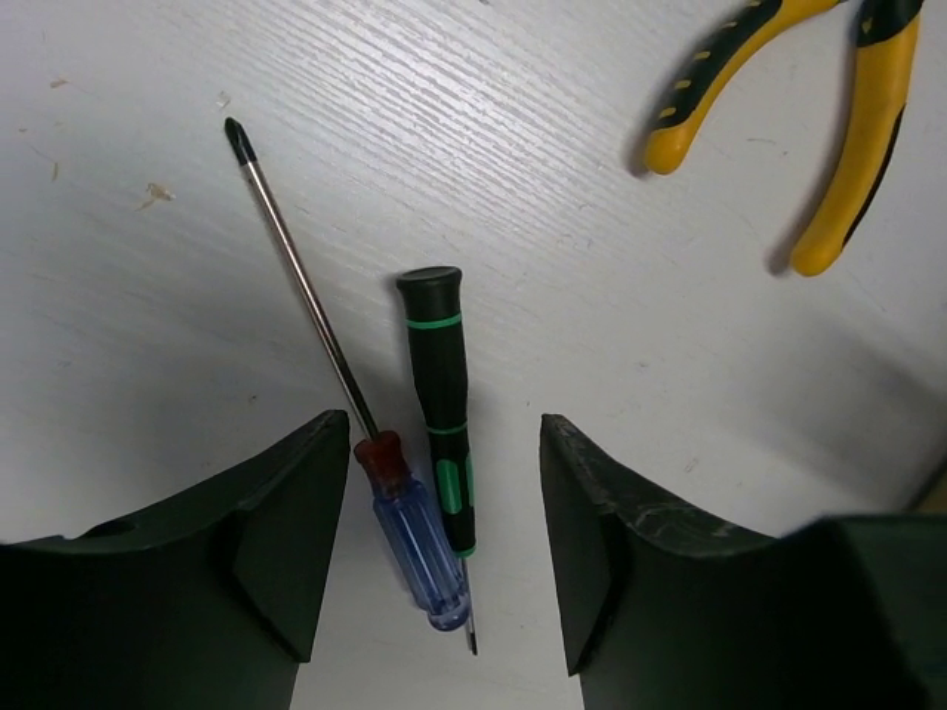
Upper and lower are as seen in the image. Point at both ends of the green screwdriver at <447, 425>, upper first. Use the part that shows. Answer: <428, 267> and <467, 590>
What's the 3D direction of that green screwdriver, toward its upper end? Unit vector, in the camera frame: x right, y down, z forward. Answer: [-0.09, -0.93, -0.36]
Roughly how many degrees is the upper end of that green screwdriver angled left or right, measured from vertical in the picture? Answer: Left by 7°
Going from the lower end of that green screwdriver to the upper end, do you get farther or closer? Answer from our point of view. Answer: Closer
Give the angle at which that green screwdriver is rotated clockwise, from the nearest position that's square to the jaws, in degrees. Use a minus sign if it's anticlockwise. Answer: -6
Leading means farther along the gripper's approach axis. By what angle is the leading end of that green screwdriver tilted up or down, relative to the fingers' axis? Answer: Up by 61°
